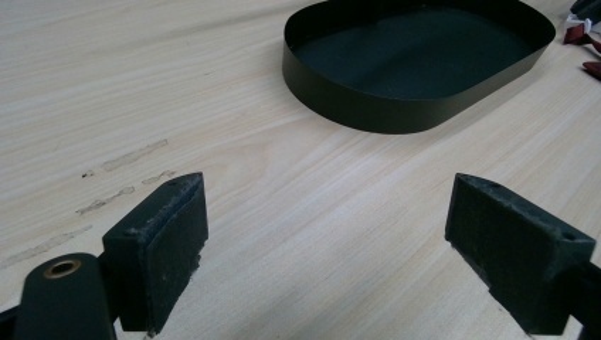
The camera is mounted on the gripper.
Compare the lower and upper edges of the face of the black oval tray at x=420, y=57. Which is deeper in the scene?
the upper edge
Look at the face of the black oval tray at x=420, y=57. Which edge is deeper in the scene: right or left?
the right edge
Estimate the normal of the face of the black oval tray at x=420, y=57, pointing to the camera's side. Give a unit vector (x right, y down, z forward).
(0.10, -0.64, -0.77)
